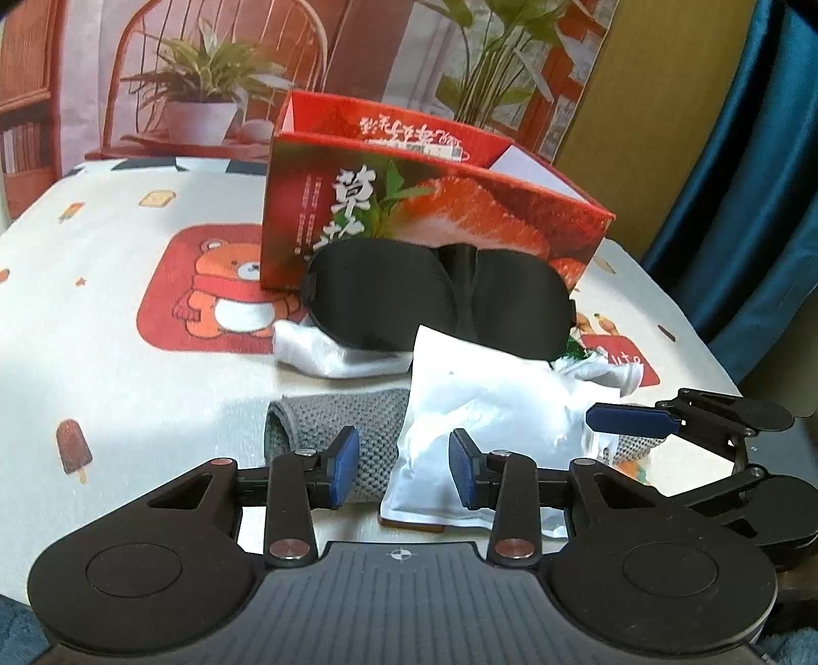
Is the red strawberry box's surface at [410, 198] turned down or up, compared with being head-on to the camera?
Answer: down
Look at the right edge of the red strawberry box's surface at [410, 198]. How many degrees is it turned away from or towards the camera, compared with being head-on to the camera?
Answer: away by 14°
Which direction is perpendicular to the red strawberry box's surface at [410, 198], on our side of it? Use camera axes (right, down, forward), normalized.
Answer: [0.22, 0.69, -0.69]
